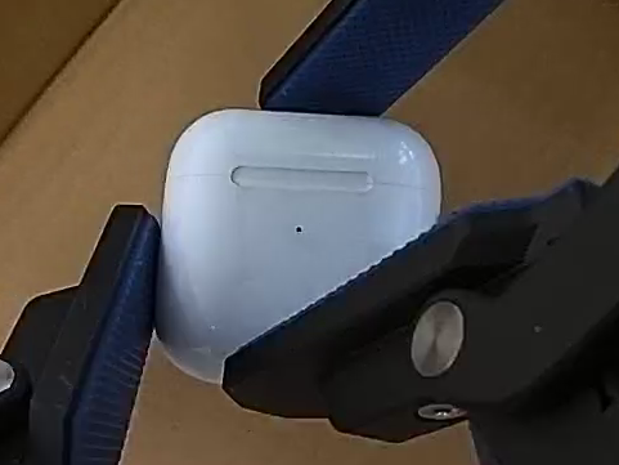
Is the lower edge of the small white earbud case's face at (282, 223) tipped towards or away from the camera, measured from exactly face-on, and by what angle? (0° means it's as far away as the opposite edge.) Towards by 17 degrees.
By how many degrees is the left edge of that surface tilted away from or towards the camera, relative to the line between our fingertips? Towards by 7 degrees.
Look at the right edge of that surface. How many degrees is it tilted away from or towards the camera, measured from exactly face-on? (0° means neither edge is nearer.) Away by 7 degrees.
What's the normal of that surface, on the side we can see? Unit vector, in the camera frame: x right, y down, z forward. x=0.14, y=-0.27, z=-0.95
